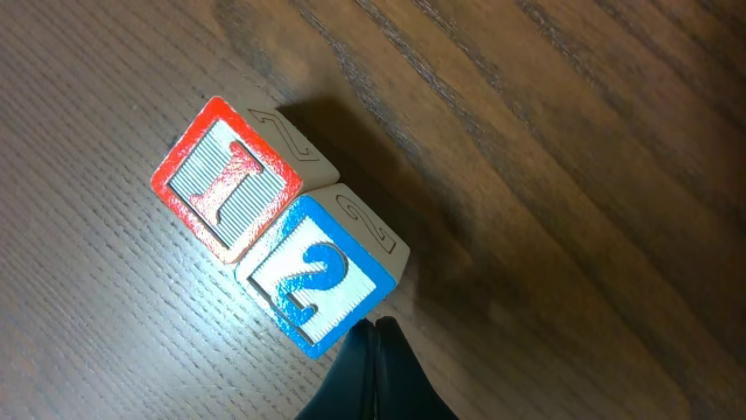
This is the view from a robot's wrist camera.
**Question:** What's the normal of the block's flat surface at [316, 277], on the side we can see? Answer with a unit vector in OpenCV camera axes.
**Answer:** x=-0.18, y=0.11, z=-0.98

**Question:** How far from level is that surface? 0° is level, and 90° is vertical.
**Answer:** 2°

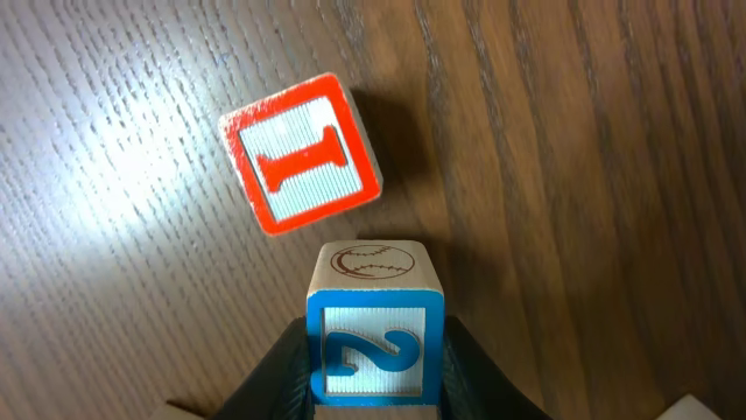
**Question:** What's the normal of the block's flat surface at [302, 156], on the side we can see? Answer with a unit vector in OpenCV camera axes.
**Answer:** x=-0.02, y=0.20, z=-0.98

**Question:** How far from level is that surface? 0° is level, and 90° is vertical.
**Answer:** 0°

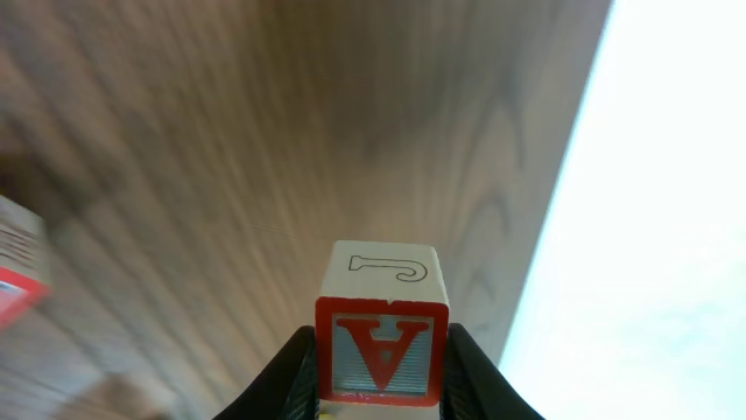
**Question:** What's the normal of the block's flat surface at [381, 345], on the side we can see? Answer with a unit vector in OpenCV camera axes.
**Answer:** x=0.00, y=0.29, z=-0.96

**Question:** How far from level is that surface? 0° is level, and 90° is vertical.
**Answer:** 43°

